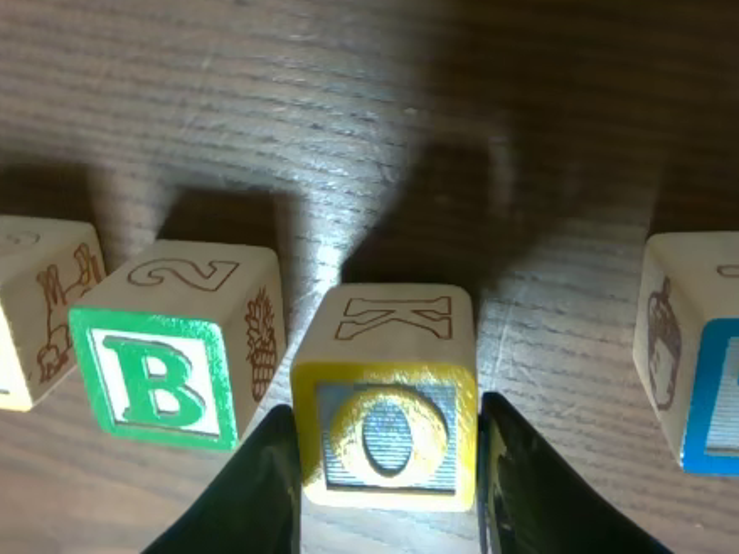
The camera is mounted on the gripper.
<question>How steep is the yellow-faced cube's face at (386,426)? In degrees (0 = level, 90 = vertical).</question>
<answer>9 degrees</answer>
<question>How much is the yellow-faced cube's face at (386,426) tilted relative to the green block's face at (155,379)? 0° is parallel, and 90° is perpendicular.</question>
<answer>9 degrees</answer>
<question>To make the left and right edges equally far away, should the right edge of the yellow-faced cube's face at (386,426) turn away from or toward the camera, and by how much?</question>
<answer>Turn it 6 degrees away from the camera</answer>
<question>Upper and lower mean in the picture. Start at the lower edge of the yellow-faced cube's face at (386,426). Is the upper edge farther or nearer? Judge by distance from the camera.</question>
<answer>Nearer</answer>
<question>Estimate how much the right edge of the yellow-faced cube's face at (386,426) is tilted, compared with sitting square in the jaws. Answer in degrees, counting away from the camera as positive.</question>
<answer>-5</answer>
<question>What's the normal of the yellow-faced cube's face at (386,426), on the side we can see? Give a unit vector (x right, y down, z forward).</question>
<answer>[-0.11, 0.32, -0.94]</answer>
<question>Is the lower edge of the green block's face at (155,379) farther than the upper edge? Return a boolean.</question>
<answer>True</answer>
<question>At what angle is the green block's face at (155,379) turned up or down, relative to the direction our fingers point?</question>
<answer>0 degrees</answer>
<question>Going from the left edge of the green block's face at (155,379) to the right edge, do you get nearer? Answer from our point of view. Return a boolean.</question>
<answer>True</answer>
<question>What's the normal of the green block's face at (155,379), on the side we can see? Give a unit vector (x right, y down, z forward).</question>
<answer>[-0.16, 0.46, -0.87]</answer>
